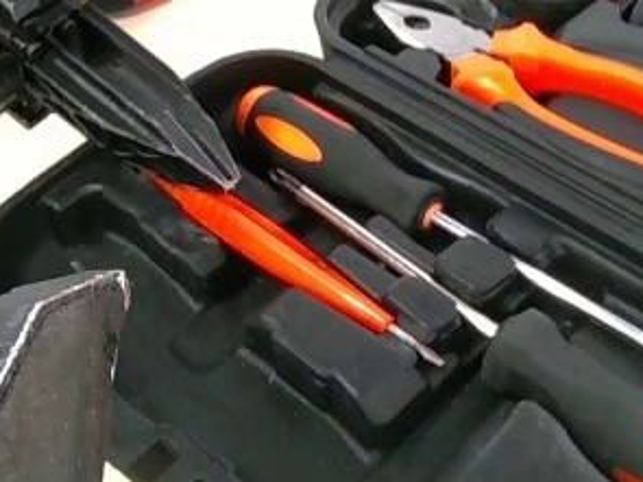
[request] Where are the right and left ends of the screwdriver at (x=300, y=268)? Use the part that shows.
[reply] (x=444, y=363) and (x=153, y=172)
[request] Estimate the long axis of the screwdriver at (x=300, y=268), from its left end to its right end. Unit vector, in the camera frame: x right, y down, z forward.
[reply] (0.76, 0.48, -0.43)
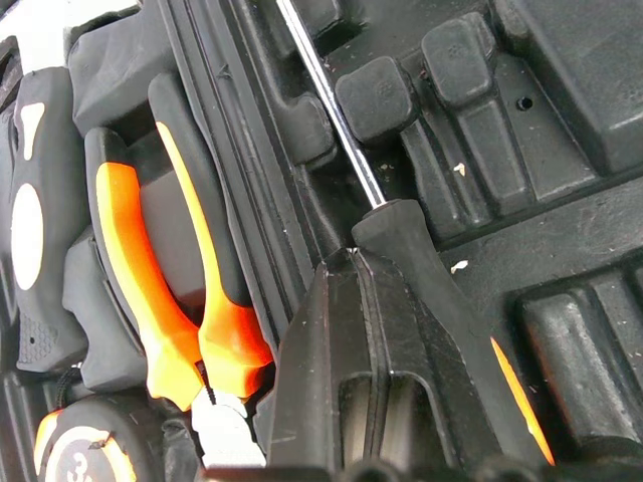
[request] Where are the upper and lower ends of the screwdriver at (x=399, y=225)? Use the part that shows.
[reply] (x=271, y=4) and (x=534, y=465)
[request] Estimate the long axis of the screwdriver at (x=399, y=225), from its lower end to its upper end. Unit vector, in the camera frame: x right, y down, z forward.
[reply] (-0.43, -0.86, 0.27)
